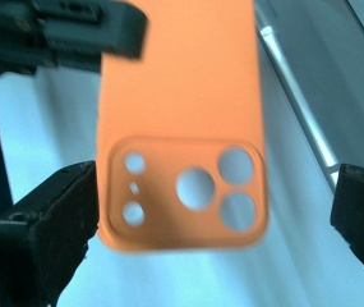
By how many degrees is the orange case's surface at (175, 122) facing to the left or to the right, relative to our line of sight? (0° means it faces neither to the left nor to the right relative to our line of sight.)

4 degrees right

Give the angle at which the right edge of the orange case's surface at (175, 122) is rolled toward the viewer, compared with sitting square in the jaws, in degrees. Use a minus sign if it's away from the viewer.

-5

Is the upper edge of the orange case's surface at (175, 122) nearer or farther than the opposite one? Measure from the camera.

farther

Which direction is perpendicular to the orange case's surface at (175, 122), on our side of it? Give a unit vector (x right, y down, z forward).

(0.08, -0.19, -0.98)

